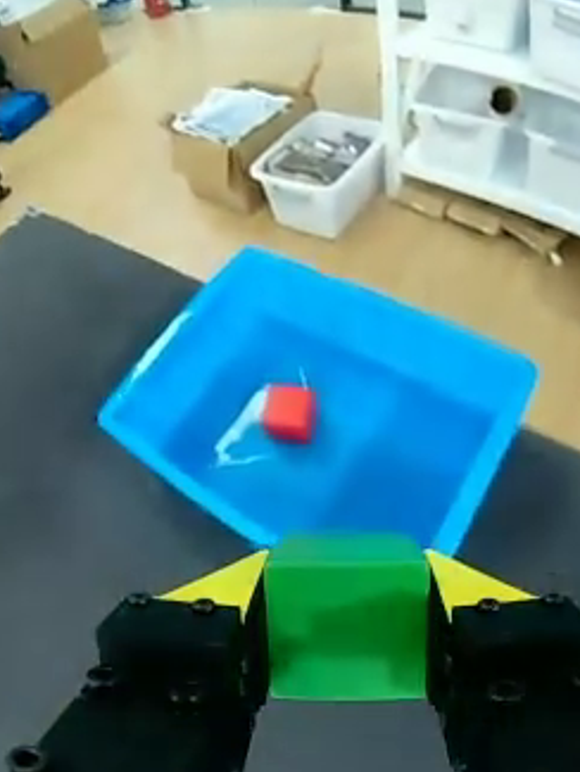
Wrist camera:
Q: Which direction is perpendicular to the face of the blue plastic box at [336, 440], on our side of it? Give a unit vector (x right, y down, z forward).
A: (-0.20, -0.49, -0.85)
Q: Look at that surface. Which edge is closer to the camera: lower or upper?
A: The lower edge.
